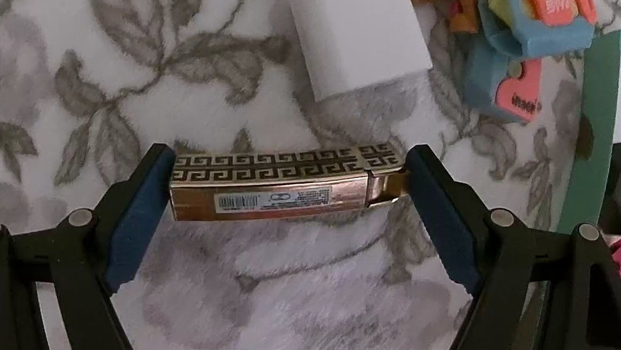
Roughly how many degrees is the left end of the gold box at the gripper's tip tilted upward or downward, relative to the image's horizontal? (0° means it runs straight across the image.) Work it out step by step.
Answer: Ends: left (170,190); right (405,170)
Result: Down by 5 degrees
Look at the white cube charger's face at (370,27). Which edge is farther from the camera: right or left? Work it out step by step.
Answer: Normal (right, down, forward): [0.19, 0.13, -0.97]
Result: Right
